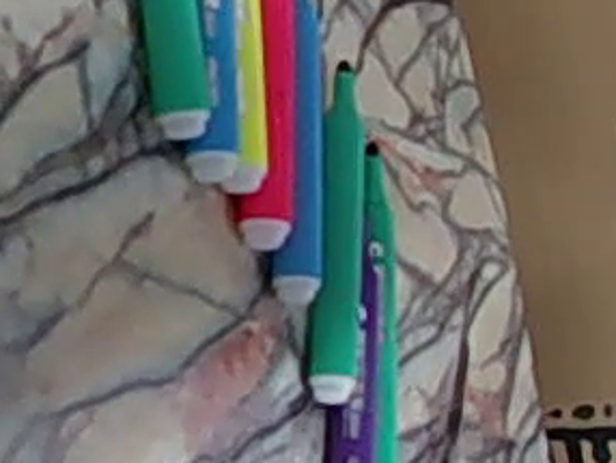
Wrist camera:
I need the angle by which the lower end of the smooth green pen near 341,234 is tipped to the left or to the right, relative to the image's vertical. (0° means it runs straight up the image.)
To the left by 3 deg.
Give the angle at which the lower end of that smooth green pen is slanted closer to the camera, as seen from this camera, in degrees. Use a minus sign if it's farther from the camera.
24
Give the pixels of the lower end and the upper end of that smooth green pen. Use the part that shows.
331,405 and 347,63
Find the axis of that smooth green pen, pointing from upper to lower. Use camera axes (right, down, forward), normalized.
x=-0.05, y=0.91, z=-0.40
